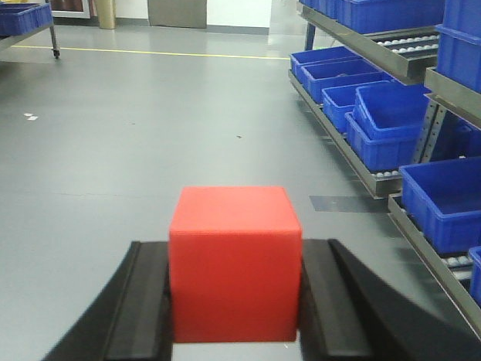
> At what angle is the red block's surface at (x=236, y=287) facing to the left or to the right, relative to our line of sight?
right by 7°
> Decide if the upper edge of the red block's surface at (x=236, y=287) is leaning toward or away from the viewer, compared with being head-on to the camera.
toward
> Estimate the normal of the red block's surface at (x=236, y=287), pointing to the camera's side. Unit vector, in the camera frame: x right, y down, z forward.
[0.10, 0.44, -0.89]
